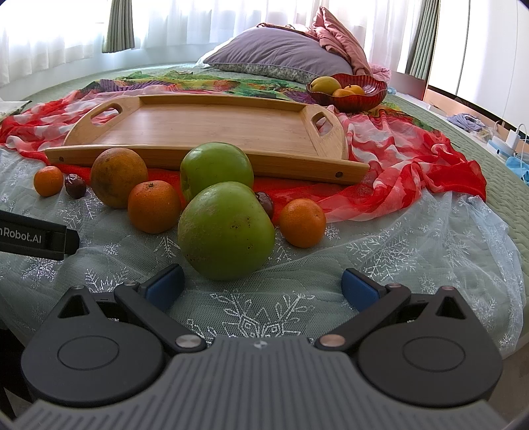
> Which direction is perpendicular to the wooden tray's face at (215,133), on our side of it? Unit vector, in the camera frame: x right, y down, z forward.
[0.10, -0.77, -0.62]
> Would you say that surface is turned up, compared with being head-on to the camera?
Yes.
